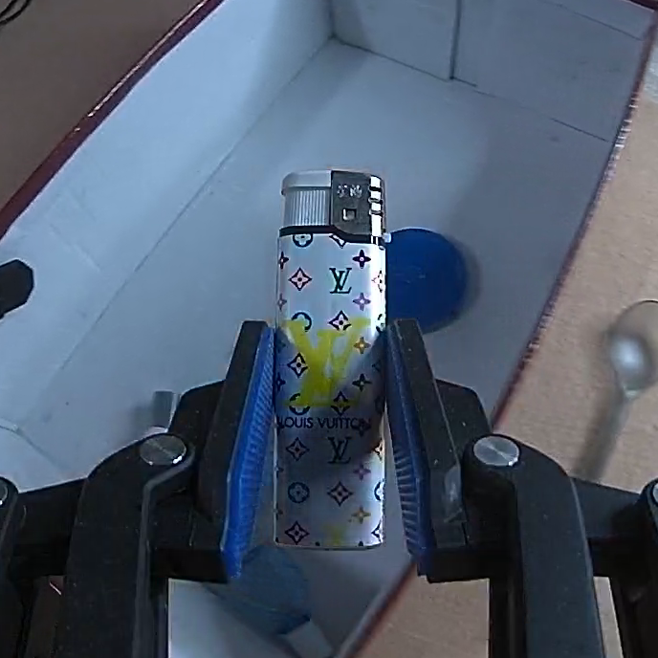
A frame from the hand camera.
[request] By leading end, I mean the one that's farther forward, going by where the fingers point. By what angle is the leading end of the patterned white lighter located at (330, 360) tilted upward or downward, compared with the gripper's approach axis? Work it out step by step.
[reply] Ends: upper (328, 170); lower (333, 548)
Axis, lower to upper (right, down, forward): (-0.01, -1.00, 0.08)
Fingers: (0.00, -0.48, 0.88)
Result: 57° upward
